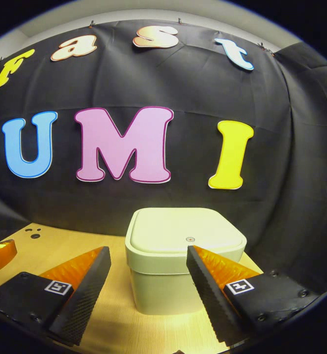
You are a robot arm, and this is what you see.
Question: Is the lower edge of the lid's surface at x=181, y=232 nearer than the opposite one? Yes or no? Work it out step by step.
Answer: Normal (right, down, forward): x=0.05, y=-0.99, z=-0.15
Result: yes

